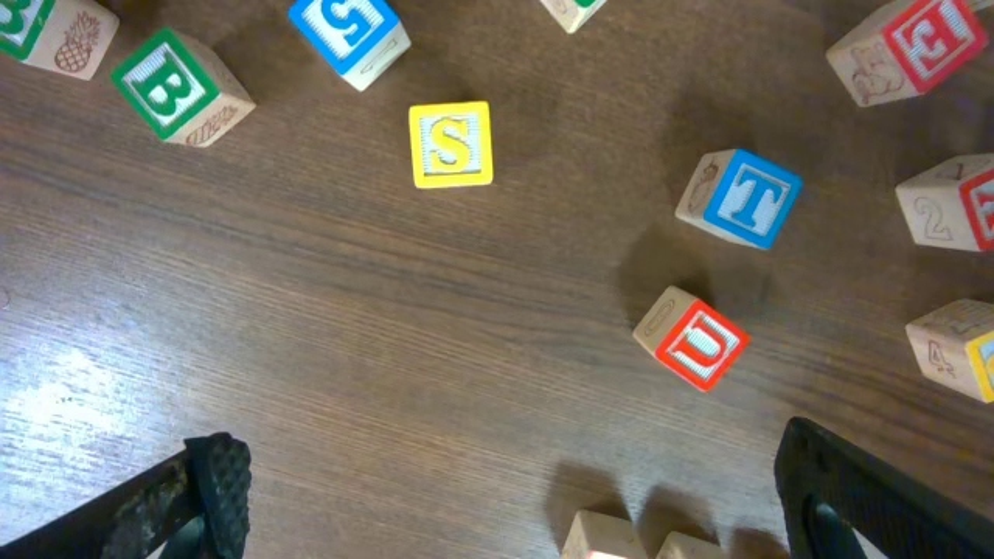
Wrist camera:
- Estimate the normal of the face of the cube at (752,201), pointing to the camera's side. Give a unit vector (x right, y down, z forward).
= x=0.01, y=0.18, z=-0.98
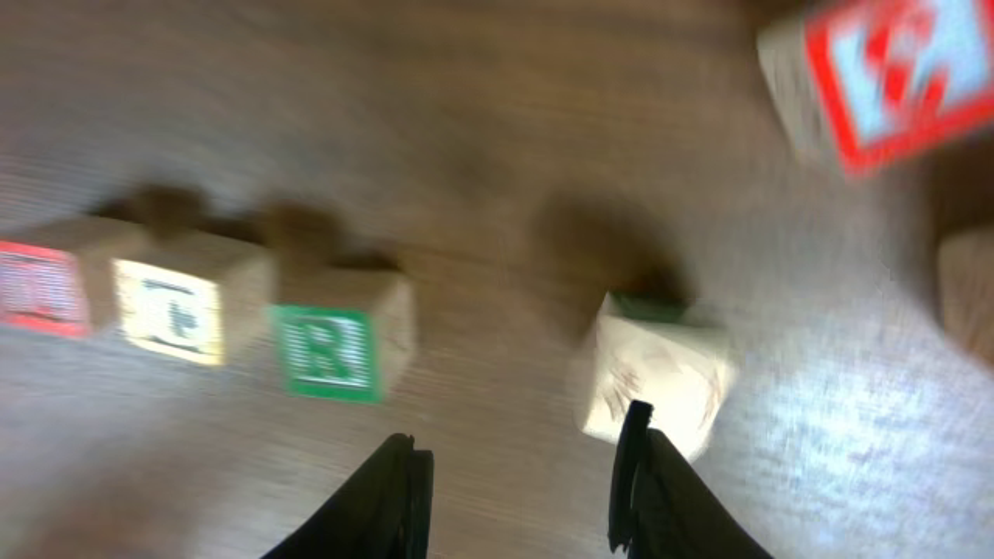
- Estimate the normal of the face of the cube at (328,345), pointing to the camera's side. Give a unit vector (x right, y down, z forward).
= x=-0.17, y=0.36, z=-0.92
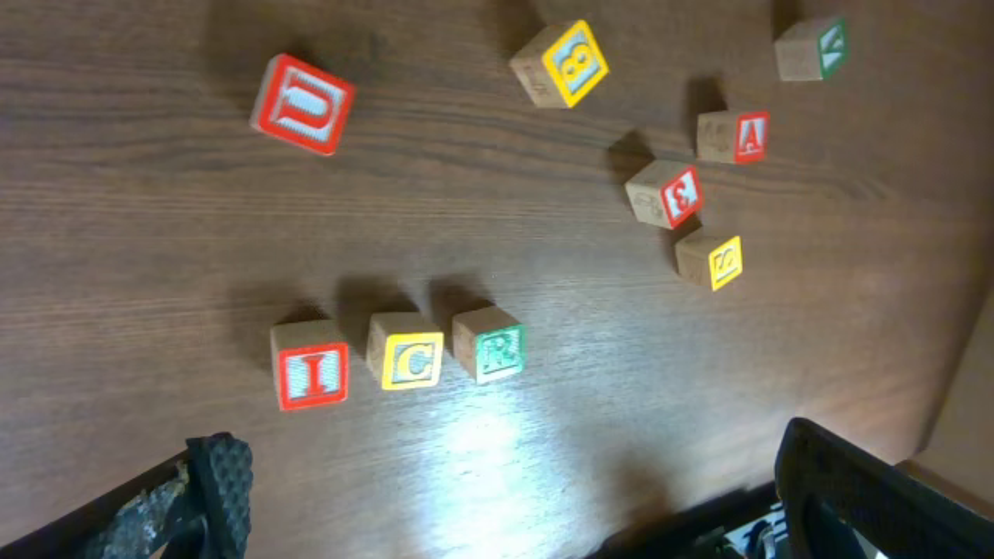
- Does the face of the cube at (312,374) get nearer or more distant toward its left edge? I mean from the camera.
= nearer
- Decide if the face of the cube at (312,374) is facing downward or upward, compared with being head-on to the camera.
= downward
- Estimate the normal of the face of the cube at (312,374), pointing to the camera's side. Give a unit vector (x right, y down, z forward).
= x=0.47, y=0.30, z=-0.83
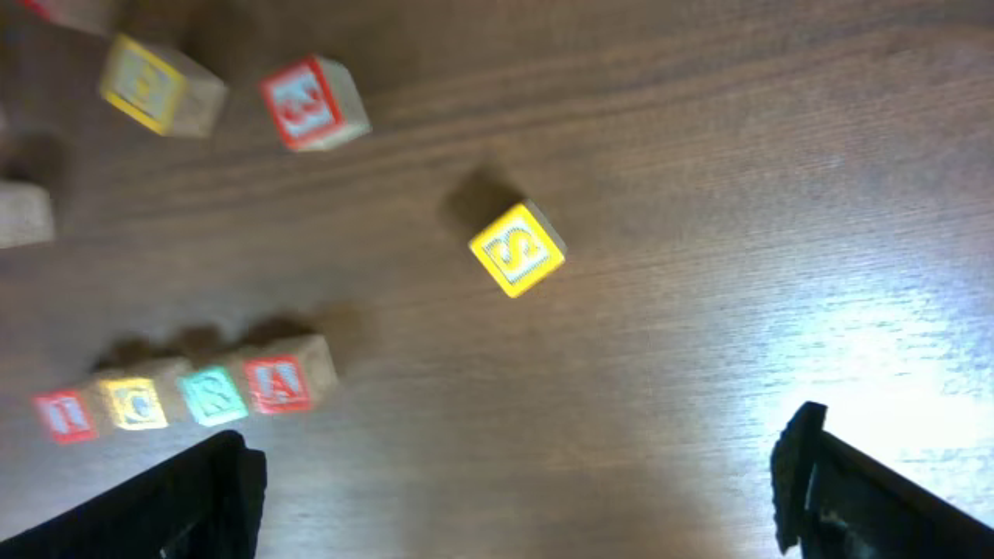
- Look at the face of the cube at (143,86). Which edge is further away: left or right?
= the left edge
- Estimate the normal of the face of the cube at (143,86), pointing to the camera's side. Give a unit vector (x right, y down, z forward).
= x=-0.13, y=0.24, z=-0.96
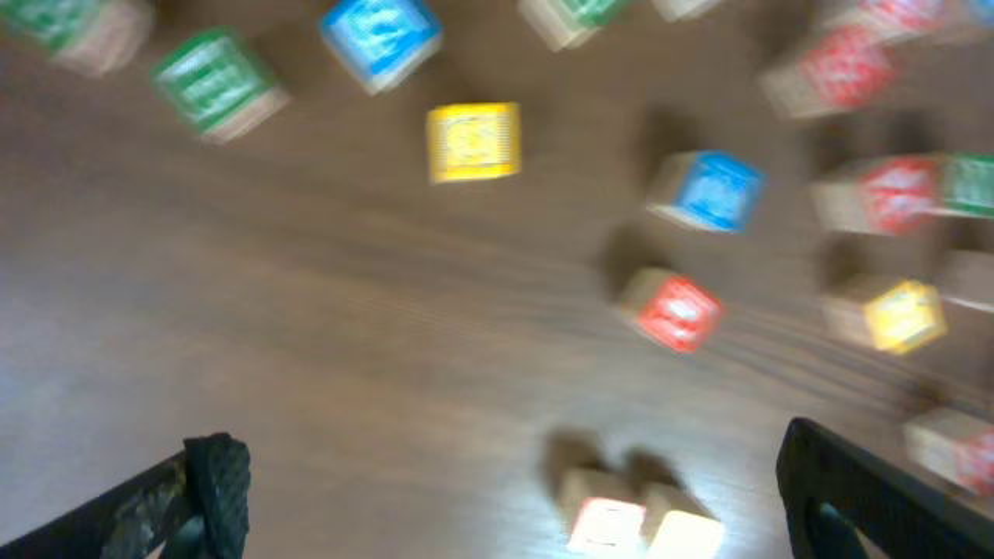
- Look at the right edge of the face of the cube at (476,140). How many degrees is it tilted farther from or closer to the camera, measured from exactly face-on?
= farther from the camera by 5 degrees
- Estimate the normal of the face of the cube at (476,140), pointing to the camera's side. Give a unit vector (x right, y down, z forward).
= x=0.13, y=0.18, z=-0.97
